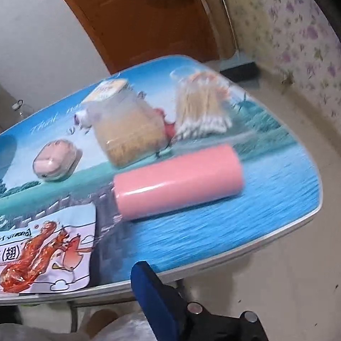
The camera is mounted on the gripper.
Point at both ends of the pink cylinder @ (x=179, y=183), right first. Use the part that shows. (x=241, y=164) and (x=116, y=201)
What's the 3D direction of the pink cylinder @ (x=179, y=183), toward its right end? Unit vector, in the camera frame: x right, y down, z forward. (0.96, -0.29, 0.03)
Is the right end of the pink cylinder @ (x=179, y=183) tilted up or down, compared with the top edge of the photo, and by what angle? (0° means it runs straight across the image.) up by 17°
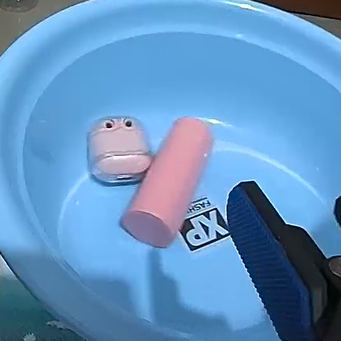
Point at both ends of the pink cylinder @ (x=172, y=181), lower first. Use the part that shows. (x=144, y=243) and (x=197, y=118)
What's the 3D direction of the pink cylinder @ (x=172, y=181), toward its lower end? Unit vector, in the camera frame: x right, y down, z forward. (-0.30, 0.70, -0.65)
